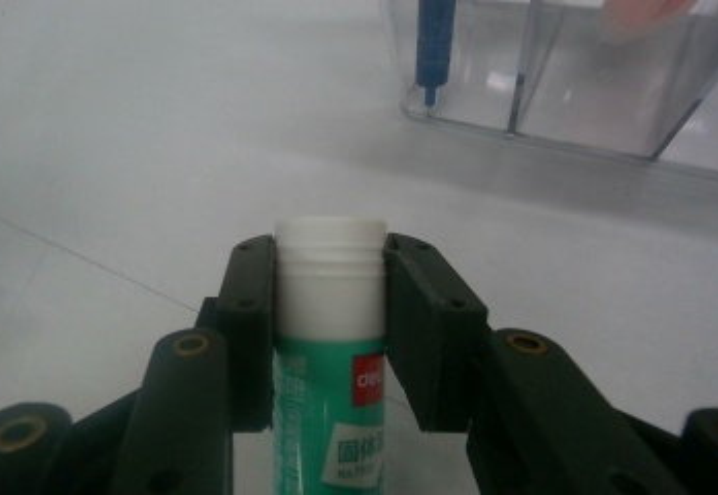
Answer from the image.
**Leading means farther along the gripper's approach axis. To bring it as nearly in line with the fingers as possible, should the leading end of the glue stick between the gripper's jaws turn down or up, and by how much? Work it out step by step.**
Ends: upper (329,216); lower (333,494)
Axis, lower to upper (right, down, forward): x=-0.03, y=-0.98, z=0.21
Fingers: x=-0.15, y=-0.31, z=0.94
Result: Turn it down by 59 degrees

